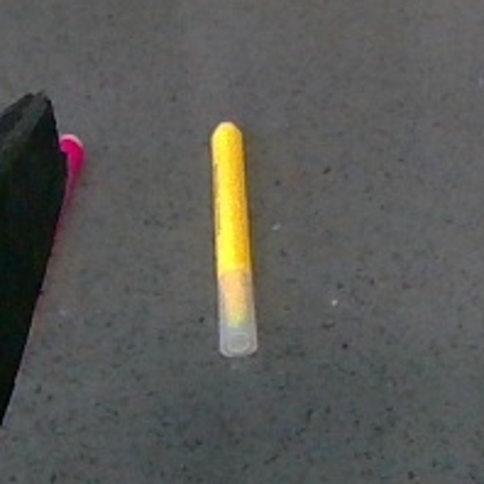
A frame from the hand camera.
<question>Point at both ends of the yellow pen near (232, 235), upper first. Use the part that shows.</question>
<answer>(225, 123) and (240, 356)</answer>
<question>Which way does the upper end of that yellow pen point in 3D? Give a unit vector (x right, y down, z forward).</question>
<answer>(-0.07, -0.76, 0.64)</answer>
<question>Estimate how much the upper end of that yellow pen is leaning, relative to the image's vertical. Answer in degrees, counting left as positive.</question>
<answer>4</answer>
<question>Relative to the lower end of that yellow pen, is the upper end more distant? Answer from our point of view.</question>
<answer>yes</answer>
